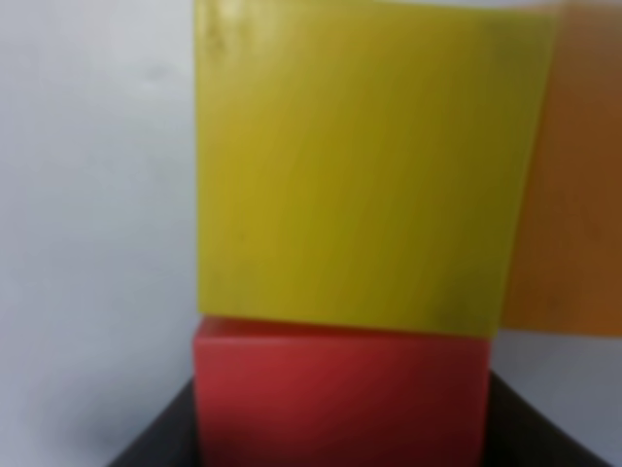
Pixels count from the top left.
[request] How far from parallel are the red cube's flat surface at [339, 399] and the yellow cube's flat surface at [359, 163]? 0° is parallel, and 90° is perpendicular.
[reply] 2°
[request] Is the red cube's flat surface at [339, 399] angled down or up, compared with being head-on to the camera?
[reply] down
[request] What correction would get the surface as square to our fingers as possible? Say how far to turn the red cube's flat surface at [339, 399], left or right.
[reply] 0°
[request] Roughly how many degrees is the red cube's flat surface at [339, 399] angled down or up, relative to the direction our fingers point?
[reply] up by 6°
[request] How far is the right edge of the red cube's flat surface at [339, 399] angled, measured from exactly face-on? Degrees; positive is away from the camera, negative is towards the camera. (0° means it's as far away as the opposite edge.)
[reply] 3
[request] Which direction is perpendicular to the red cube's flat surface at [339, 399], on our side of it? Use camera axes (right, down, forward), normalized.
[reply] x=0.00, y=0.28, z=-0.96
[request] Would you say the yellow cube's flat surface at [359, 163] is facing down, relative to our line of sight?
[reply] yes
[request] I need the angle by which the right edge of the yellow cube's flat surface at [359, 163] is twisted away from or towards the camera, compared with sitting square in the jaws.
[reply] 0°
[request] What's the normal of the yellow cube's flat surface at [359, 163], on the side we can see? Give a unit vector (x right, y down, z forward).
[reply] x=0.01, y=0.31, z=-0.95
